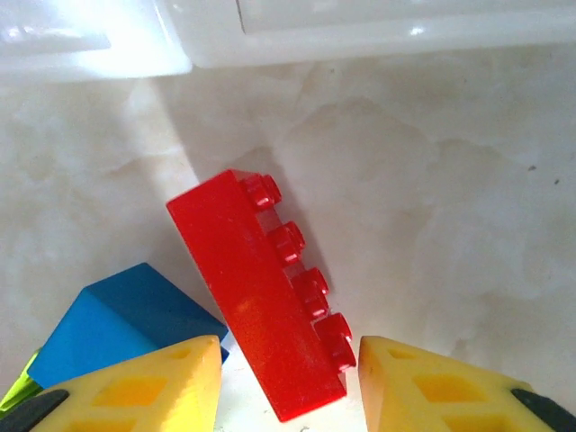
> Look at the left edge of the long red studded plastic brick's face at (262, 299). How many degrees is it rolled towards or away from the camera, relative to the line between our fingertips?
1 degree away
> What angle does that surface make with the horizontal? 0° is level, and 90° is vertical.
6 degrees
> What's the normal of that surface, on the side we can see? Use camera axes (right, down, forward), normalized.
(-0.02, 0.04, -1.00)
